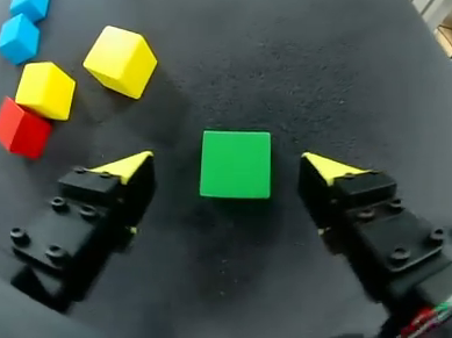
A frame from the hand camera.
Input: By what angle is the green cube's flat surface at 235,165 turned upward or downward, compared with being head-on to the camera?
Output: 5° upward.
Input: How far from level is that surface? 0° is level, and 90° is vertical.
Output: 1°.
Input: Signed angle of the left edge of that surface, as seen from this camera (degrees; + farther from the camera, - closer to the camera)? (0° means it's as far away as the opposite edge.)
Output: 1
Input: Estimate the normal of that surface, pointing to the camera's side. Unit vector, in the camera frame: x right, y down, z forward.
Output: x=-0.05, y=-0.07, z=-1.00
